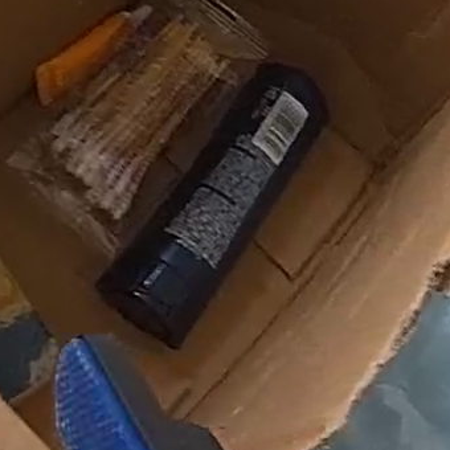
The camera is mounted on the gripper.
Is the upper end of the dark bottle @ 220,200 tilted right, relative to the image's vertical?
yes
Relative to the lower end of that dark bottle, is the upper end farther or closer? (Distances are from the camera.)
farther
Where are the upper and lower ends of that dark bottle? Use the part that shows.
302,71 and 130,324
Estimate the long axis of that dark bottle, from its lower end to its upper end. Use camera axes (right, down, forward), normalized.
x=0.53, y=-0.75, z=0.39
